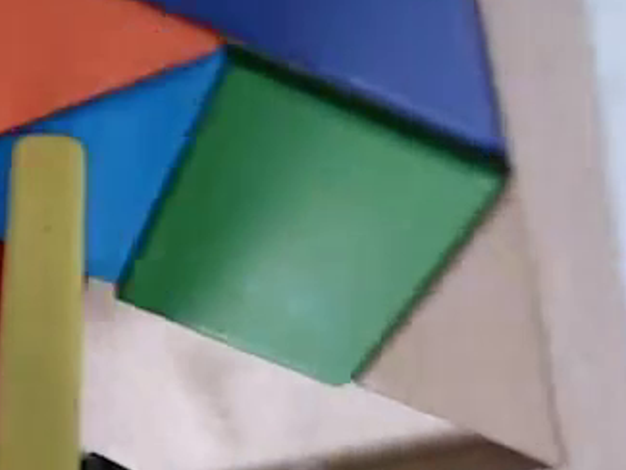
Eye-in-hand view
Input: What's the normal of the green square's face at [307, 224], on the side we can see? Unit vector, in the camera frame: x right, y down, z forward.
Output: (0.13, 0.43, -0.89)
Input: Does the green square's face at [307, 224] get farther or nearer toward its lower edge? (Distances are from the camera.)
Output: farther
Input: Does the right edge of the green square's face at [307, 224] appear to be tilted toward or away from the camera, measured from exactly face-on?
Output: away from the camera
